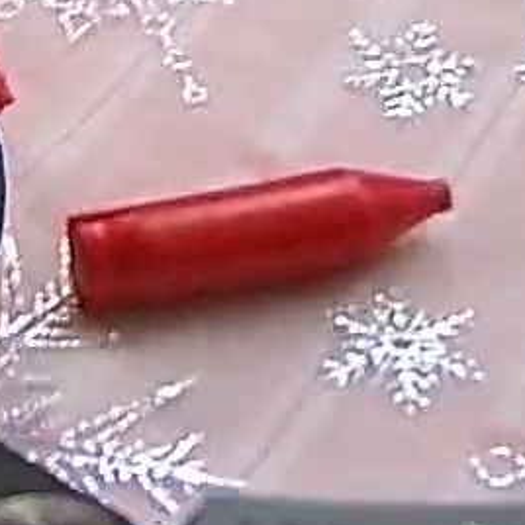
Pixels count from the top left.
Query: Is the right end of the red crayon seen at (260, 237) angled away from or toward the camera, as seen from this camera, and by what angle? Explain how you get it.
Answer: Ends: right (451, 196); left (69, 273)
Axis, left to right (right, down, forward): (0.95, -0.21, 0.21)
Result: away by 12°
